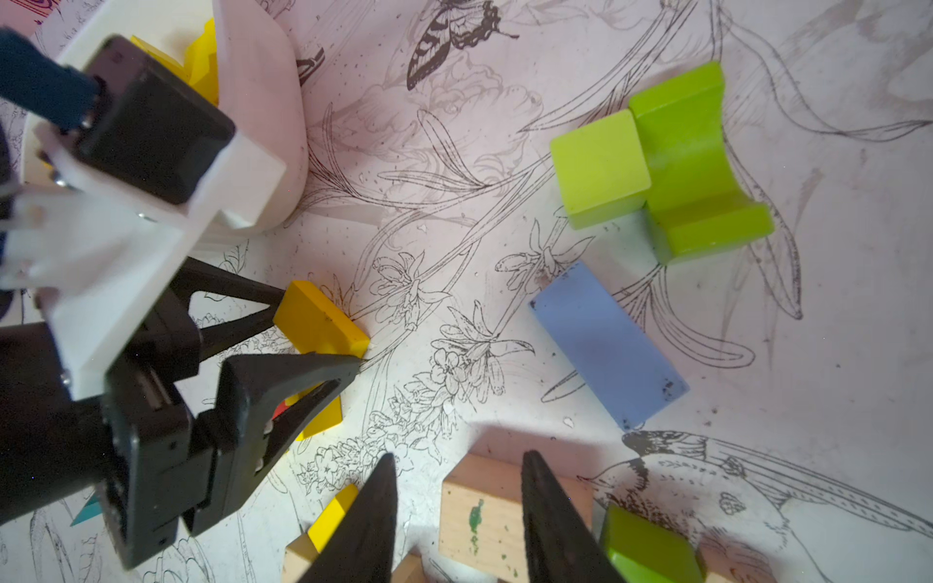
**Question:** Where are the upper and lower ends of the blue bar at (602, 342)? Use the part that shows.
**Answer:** (554, 279) and (659, 415)

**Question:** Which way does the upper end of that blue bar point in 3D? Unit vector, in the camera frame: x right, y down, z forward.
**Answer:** (-0.57, -0.78, 0.26)

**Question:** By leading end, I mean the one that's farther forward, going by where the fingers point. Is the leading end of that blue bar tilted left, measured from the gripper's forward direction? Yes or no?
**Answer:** Yes.

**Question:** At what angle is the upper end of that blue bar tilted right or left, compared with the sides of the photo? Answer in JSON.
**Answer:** {"direction": "left", "degrees": 38}

